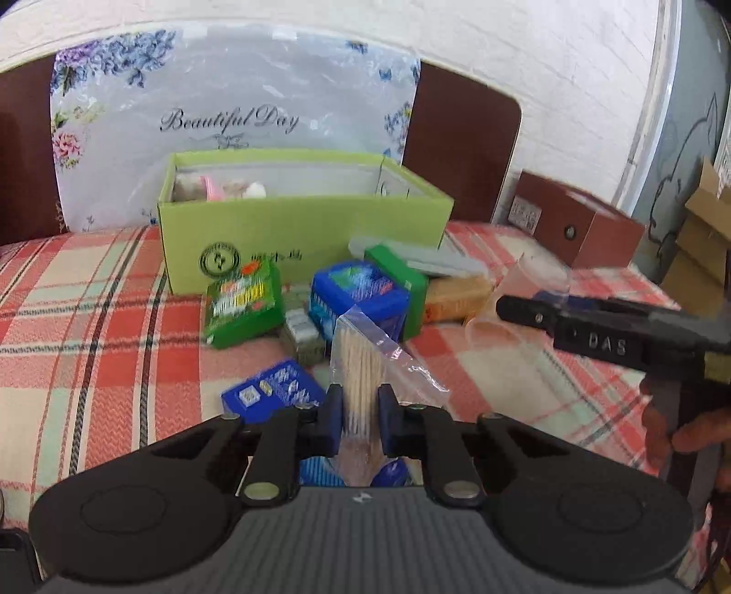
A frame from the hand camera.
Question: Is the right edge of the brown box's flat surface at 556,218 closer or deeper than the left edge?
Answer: Closer

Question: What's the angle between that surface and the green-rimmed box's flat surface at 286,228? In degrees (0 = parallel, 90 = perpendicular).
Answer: 88°

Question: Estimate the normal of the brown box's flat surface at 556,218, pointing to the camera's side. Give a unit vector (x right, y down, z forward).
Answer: x=-0.91, y=0.09, z=-0.41

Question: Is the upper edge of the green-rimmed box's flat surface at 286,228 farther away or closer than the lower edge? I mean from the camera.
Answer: Closer

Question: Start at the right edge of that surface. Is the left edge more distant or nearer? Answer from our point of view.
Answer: Nearer

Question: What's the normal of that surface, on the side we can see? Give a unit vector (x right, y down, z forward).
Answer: x=0.41, y=0.60, z=-0.69

